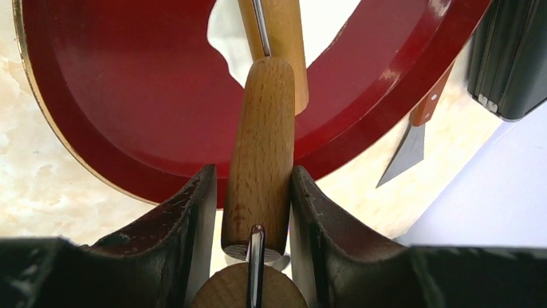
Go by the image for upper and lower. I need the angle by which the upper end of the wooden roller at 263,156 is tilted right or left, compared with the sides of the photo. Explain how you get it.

Ends: upper 275,56; lower 251,260
Result: Right by 7 deg

